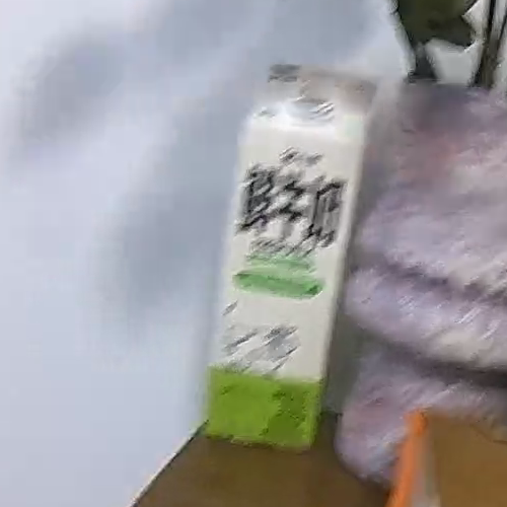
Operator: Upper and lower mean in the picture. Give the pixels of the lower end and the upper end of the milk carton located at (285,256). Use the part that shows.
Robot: (263,443) and (317,71)
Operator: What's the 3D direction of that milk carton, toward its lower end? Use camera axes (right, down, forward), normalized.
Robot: x=-0.12, y=0.97, z=0.23
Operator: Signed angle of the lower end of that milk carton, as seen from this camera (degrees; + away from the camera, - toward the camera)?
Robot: 14
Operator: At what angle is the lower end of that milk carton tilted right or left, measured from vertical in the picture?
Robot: 8° left.
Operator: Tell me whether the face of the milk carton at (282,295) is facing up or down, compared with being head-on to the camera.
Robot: Down.
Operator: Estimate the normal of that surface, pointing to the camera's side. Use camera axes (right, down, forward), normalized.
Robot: x=-0.14, y=0.23, z=-0.96
